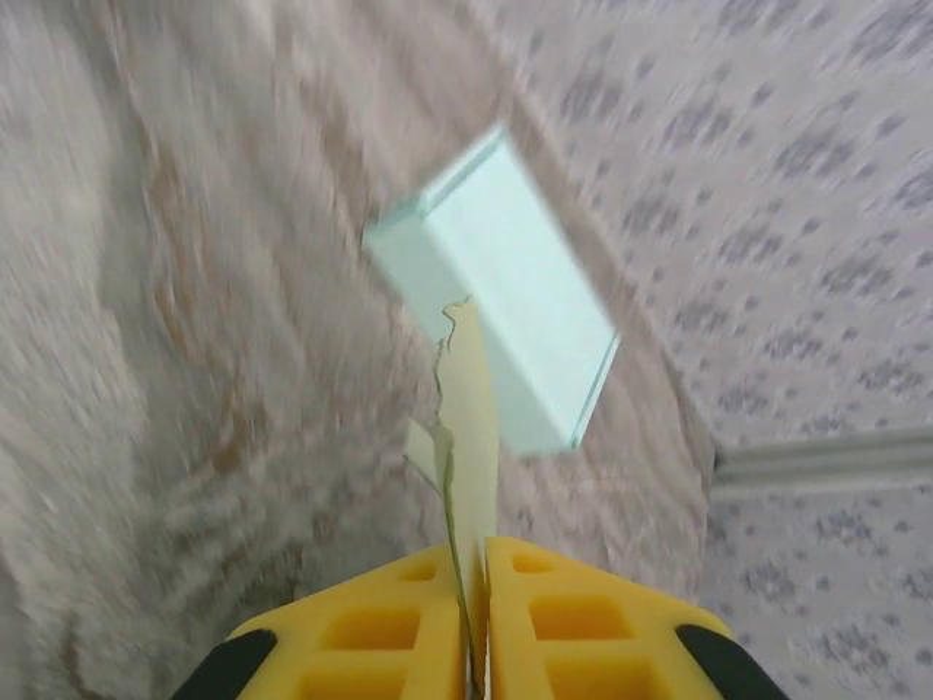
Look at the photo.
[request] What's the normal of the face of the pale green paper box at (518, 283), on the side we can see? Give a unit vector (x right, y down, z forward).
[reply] [0.74, -0.22, -0.64]
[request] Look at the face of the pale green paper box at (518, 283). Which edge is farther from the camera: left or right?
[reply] Right
